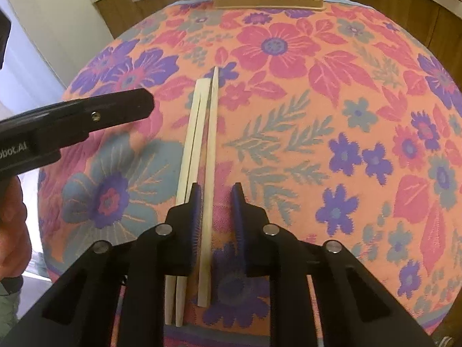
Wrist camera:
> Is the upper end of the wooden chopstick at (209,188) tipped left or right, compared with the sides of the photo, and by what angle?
3 degrees right
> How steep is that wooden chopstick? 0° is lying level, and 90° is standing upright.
1 degree
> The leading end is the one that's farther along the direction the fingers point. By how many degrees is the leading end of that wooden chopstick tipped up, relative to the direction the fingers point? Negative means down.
45
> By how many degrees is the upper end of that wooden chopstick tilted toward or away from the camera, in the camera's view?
25 degrees away
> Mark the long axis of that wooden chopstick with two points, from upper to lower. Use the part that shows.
(216,67) and (203,307)
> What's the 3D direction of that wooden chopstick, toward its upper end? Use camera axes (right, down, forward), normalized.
(0.01, -0.93, 0.37)
